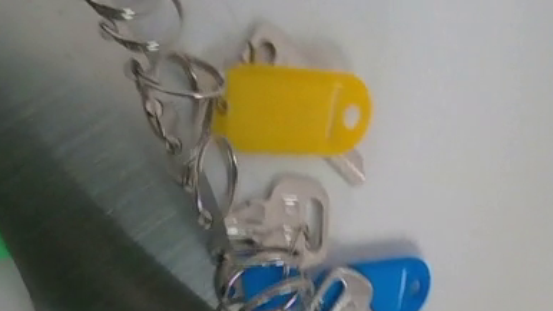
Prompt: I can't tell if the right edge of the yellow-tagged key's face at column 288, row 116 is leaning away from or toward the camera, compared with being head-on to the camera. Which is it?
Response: Away

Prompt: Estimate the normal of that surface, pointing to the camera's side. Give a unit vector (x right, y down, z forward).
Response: [0.35, 0.05, -0.93]

